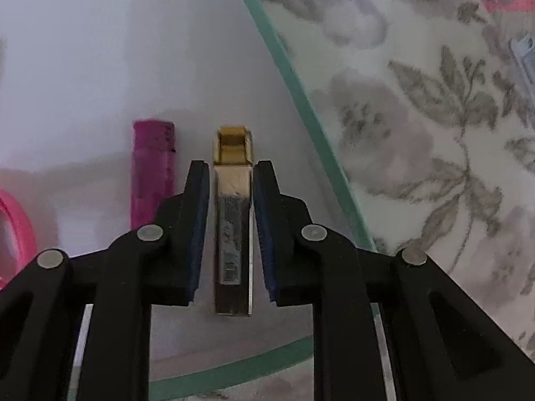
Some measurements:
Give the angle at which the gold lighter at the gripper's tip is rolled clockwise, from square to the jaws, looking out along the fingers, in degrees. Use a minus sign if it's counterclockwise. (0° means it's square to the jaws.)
0
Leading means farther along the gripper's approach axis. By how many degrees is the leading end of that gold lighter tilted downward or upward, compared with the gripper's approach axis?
49° upward.
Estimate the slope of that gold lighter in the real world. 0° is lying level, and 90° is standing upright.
2°.
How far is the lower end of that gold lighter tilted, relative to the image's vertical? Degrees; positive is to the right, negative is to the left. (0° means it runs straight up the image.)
0
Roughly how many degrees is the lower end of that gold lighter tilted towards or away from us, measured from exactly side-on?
2° towards us.
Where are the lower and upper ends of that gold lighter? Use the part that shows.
(234, 315) and (233, 126)
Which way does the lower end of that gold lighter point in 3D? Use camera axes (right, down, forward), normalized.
[0.04, 0.99, -0.10]
